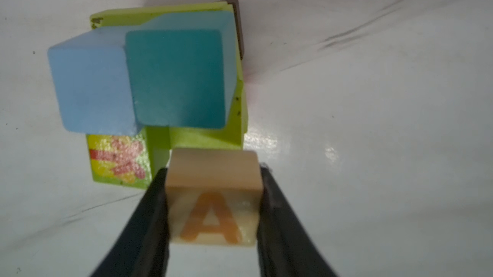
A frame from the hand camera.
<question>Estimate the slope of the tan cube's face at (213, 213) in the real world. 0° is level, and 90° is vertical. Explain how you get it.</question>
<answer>Normal (right, down, forward): (0.11, 0.61, -0.78)
Up: (-0.09, 0.58, -0.81)
Result: 12°</answer>
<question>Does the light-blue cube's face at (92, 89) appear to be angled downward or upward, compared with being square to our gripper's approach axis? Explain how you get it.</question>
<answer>Normal (right, down, forward): (-0.10, 0.57, -0.82)
Fingers: (-0.11, -0.73, 0.67)
Result: up</answer>
